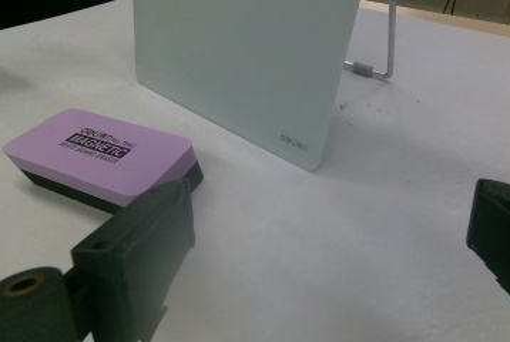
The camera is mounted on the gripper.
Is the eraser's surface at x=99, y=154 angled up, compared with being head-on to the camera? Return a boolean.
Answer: True
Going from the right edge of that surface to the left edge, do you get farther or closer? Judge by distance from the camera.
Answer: Farther.
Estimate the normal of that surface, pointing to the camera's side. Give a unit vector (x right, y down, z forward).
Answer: [-0.14, -0.71, -0.69]
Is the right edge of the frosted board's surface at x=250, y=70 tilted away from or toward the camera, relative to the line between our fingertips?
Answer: Toward.
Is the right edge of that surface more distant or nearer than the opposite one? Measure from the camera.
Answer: Nearer.
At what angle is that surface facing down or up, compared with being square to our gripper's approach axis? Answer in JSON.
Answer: {"direction": "down", "degrees": 1}
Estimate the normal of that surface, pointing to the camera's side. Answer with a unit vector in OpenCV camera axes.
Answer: [-0.69, 0.27, -0.67]
